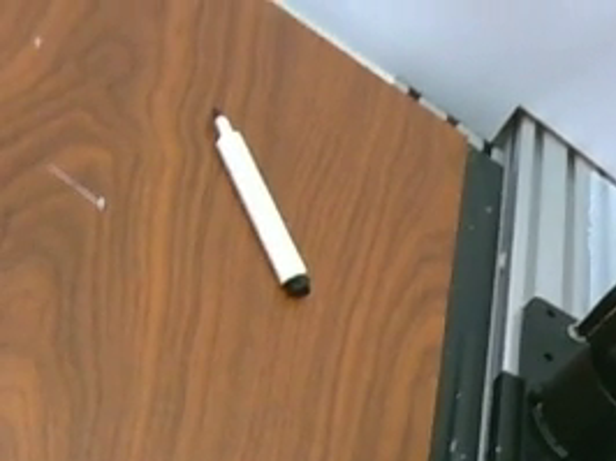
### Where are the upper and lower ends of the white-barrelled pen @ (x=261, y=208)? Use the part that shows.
(x=215, y=112) and (x=303, y=295)

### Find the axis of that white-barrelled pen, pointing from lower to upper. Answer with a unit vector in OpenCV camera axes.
x=-0.31, y=-0.75, z=0.58

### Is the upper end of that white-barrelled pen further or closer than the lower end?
Further

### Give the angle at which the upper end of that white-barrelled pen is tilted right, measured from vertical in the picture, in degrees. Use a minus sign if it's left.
-26

